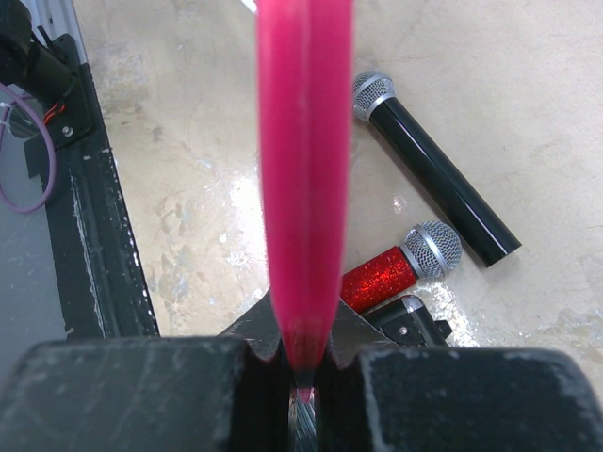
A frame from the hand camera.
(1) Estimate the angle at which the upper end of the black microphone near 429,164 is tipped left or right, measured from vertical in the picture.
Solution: Left by 40 degrees.
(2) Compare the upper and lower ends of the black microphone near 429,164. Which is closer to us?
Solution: Lower.
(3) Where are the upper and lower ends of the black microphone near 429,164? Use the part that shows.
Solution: 356,76 and 504,256
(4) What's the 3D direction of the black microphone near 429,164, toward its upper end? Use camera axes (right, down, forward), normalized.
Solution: [-0.50, -0.79, 0.34]
